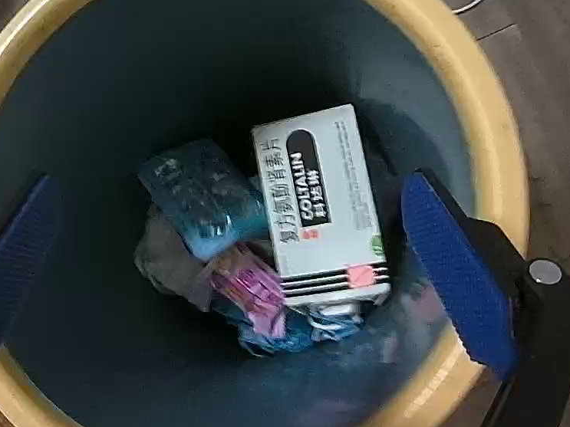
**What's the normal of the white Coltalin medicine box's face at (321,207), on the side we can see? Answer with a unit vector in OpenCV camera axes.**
[-0.27, 0.07, -0.96]

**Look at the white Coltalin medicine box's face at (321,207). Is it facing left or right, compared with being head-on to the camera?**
Left.

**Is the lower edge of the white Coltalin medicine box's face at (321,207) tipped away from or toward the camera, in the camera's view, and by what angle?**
3 degrees away from the camera.

